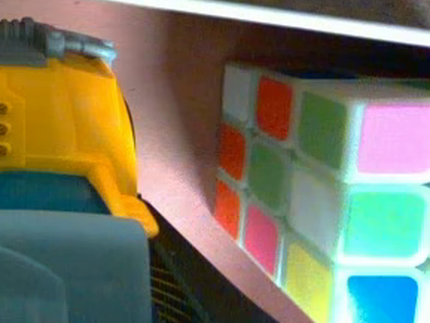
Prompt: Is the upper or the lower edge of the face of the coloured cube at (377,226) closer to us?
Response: Upper

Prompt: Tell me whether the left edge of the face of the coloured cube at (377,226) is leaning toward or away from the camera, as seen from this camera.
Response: Toward

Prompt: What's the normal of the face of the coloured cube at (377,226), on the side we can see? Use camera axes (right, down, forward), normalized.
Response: [0.38, 0.34, -0.86]

